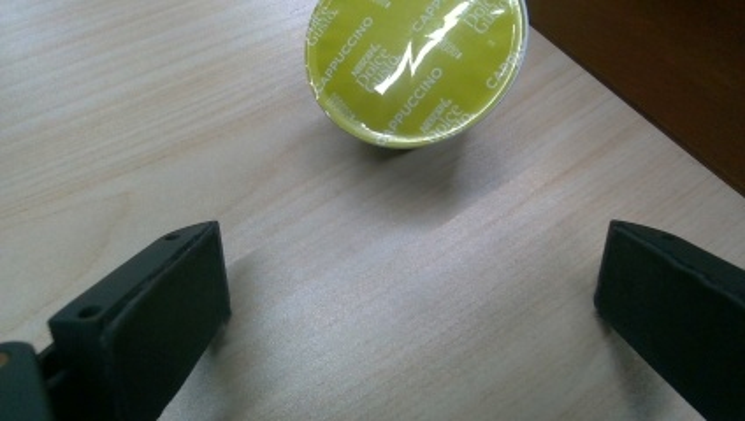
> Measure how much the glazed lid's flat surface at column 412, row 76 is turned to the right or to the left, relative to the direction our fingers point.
To the left by 16°.
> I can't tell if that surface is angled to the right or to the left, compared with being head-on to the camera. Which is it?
To the left.
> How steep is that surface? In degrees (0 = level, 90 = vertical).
29°.
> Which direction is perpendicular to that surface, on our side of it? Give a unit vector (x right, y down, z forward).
(-0.26, -0.03, -0.96)
